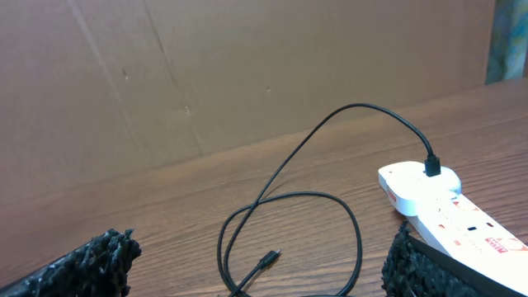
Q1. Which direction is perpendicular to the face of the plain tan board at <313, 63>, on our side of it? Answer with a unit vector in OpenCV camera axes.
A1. x=0.02, y=0.42, z=-0.91

